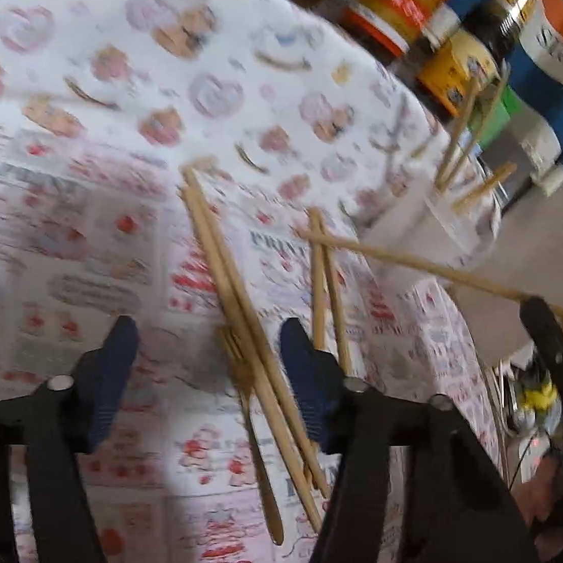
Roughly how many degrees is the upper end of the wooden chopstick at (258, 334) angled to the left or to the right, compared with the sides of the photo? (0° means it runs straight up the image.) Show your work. Ends: upper (185, 168); lower (326, 498)
Result: left by 23 deg
